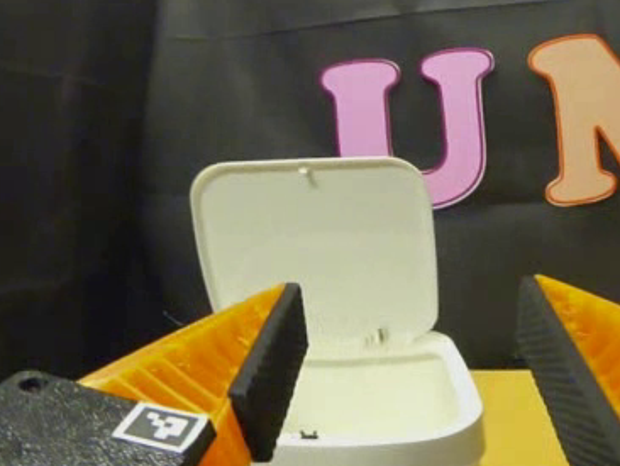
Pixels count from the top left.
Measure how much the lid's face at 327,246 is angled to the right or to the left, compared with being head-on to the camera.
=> 8 deg left
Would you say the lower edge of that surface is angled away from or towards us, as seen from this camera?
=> away
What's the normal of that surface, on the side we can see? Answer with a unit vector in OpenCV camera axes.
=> x=-0.16, y=0.35, z=-0.92
